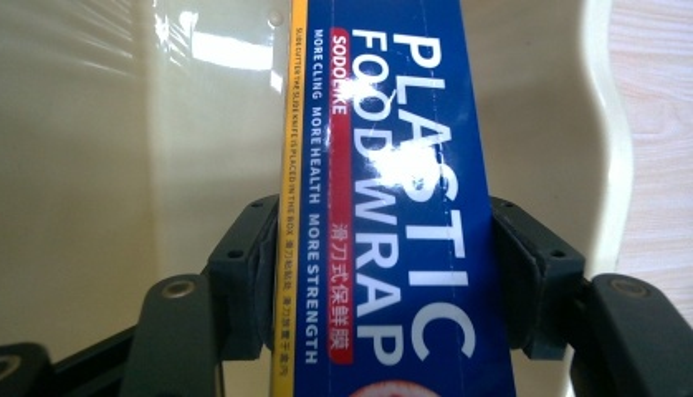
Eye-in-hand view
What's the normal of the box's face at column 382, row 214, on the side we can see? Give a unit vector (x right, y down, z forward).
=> (0.11, -0.30, -0.95)
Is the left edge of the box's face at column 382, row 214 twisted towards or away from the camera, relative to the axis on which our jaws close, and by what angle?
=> towards by 6 degrees
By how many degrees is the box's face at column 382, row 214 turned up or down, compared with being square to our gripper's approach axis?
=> up by 35 degrees
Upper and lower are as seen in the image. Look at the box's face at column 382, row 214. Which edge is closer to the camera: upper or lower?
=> lower
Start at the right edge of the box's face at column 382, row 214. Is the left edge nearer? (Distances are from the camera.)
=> yep
